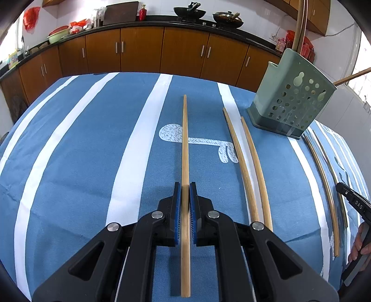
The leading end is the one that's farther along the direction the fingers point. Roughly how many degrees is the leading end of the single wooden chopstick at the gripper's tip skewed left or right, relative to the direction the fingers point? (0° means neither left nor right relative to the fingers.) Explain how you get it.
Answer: Ends: upper (185, 94); lower (185, 297)
Axis, lower to upper (right, down, forward): (0.00, -0.77, 0.64)
Fingers: (-0.01, -0.27, 0.96)
Result: 0°
